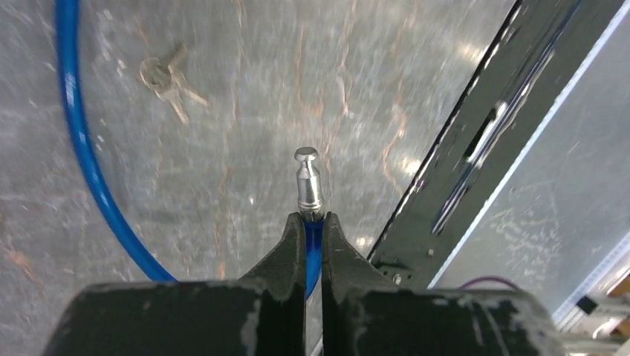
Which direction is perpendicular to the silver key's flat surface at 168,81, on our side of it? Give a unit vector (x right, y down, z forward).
(0.28, 0.45, -0.85)
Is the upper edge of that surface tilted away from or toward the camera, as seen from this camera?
toward
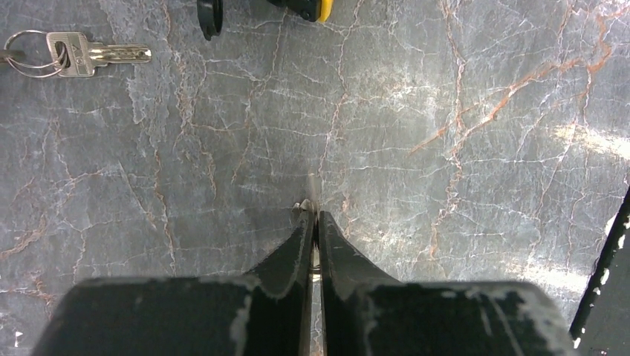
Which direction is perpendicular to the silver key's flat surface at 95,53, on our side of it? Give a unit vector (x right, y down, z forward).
(0.13, 0.29, -0.95)
